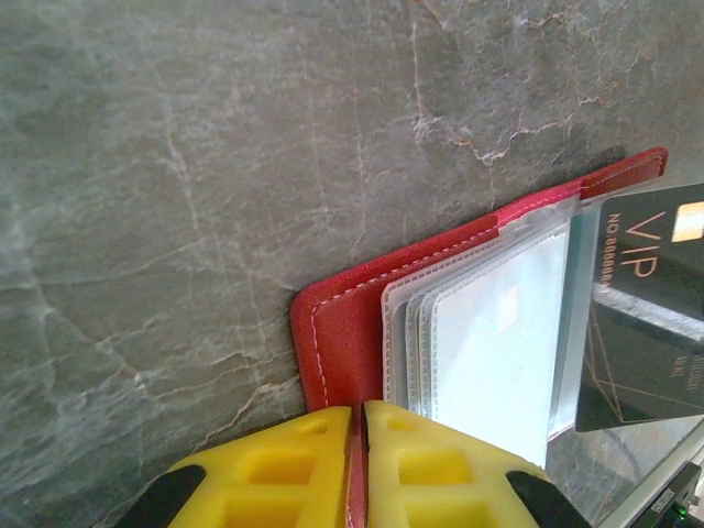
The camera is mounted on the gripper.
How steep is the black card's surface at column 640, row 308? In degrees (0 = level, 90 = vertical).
38 degrees

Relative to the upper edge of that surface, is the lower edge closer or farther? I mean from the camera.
Farther

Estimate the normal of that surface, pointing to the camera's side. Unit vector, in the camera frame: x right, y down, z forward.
[0.00, 0.40, -0.91]

